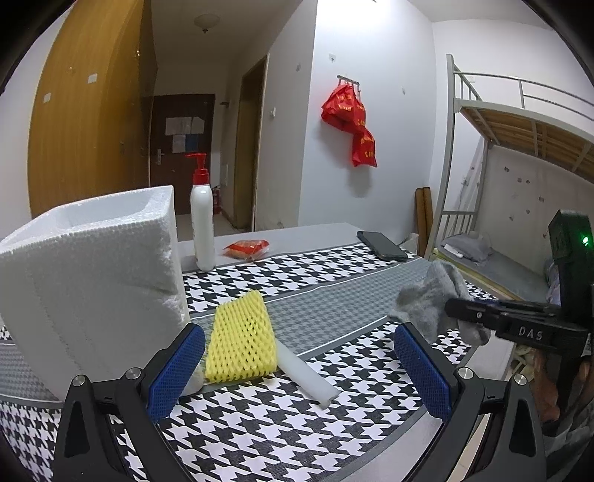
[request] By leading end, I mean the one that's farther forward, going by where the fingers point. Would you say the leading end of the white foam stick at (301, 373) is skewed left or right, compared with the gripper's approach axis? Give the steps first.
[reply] Ends: left (271, 342); right (332, 401)
Axis, right to left (right, down, forward): (-0.64, -0.34, 0.69)
Fingers: (0.00, -0.19, 0.98)
Result: Left
